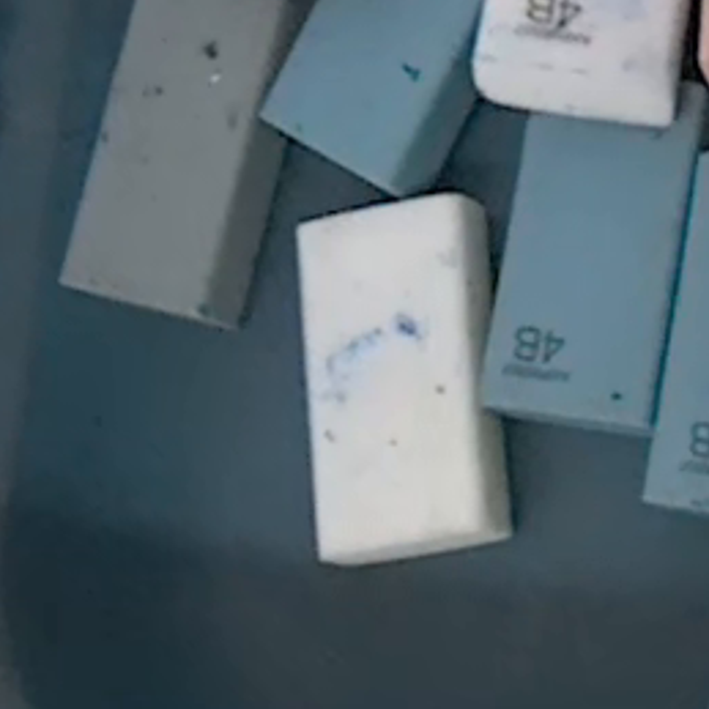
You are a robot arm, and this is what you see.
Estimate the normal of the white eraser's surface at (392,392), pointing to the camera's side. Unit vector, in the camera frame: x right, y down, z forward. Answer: x=-0.53, y=-0.18, z=-0.83
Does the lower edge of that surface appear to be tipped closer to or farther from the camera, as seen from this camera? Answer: Closer to the camera
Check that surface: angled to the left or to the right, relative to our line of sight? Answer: To the left
